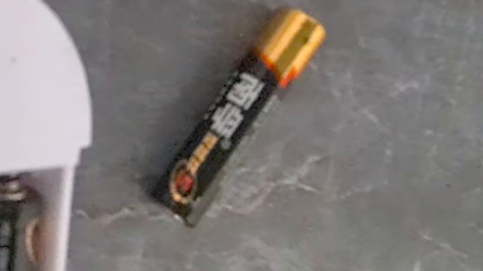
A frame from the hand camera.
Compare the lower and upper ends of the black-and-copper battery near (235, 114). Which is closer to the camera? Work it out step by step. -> Ends: upper (308, 14); lower (166, 207)
Axis, lower to upper (right, down, forward): x=0.58, y=-0.78, z=0.25
Result: lower
